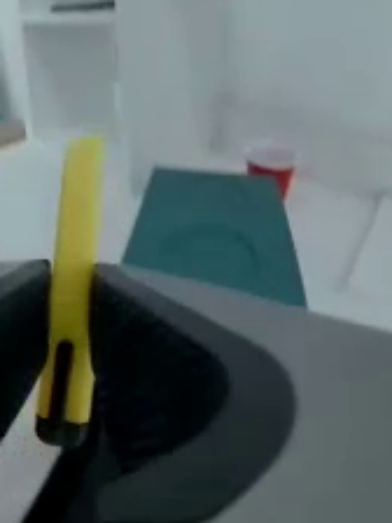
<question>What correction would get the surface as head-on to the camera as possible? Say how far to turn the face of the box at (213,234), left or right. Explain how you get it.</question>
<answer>Normal (right, down, forward): [-0.02, -0.69, -0.72]
Result: 0°</answer>
